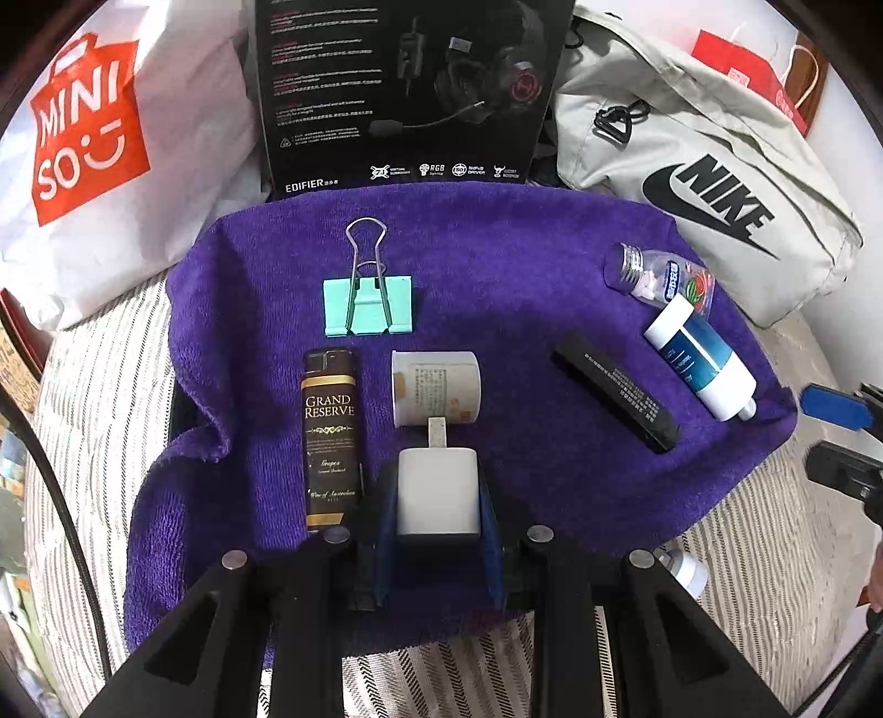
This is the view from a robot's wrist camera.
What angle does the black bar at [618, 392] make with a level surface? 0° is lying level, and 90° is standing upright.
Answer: 0°.
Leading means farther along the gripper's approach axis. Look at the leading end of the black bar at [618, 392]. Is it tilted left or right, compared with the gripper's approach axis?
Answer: Left.
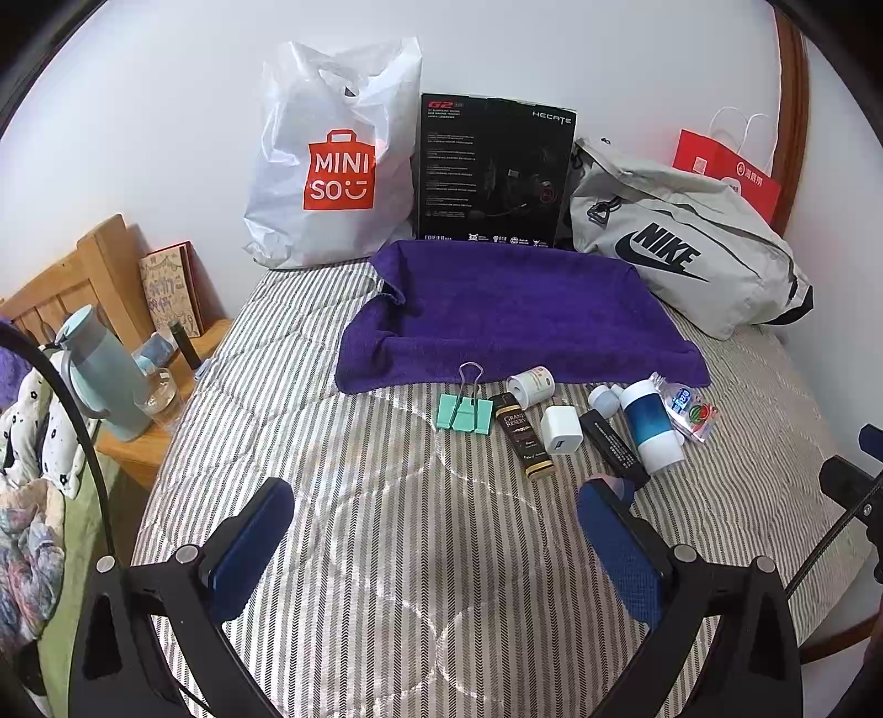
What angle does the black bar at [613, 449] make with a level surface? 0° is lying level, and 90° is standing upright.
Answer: 1°.
